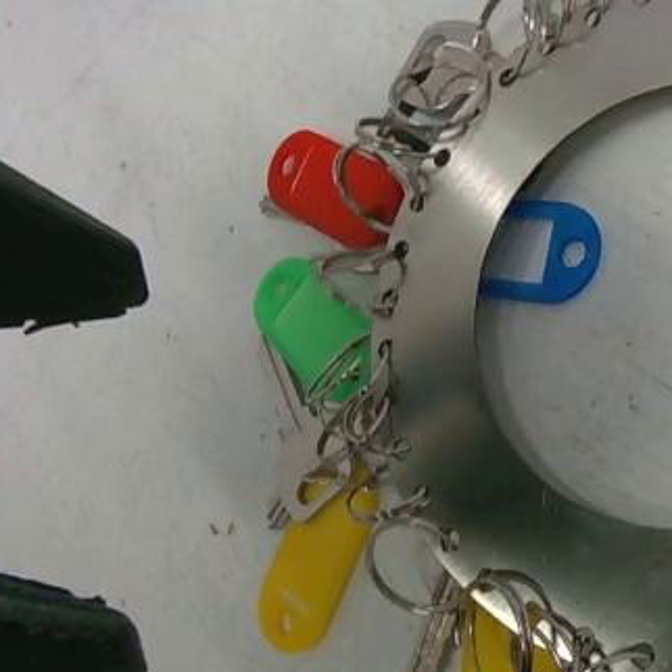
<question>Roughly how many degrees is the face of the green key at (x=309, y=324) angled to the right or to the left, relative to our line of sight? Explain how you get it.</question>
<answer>Normal (right, down, forward): [-0.69, -0.25, -0.68]
Result: Left by 48 deg</answer>
